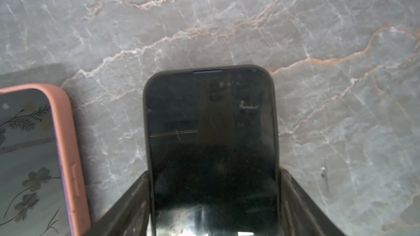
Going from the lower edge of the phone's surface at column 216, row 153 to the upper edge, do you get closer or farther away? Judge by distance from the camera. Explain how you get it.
Normal (right, down, forward): (-0.01, 0.14, -0.99)
Result: closer
